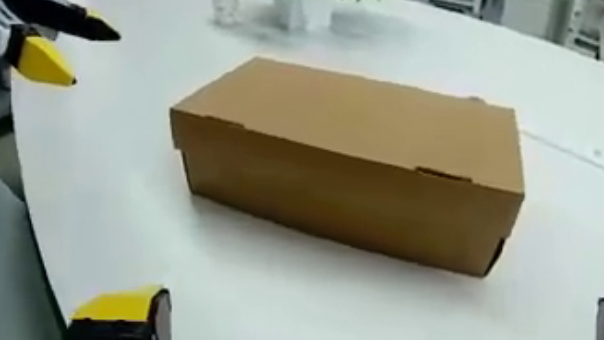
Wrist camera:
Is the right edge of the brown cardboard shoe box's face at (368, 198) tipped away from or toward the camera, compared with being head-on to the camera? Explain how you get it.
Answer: Normal (right, down, forward): (-0.41, 0.56, -0.71)
Result: toward
